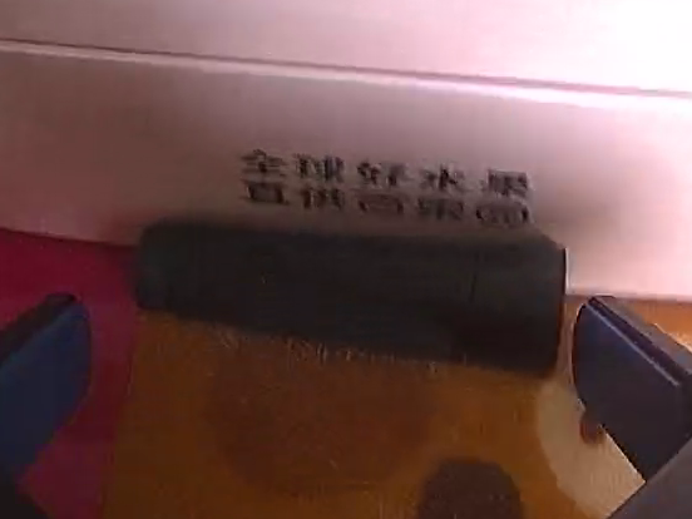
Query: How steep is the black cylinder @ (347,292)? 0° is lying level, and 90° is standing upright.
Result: 5°
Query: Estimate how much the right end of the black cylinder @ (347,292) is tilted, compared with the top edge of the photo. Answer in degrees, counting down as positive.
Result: 6
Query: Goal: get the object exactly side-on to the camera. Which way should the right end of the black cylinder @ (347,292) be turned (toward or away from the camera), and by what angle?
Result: turn it away from the camera by 11°
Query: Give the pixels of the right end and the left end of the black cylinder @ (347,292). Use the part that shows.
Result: (565,309) and (130,266)
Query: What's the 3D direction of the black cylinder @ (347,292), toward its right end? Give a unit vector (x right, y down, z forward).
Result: (0.98, 0.09, -0.19)
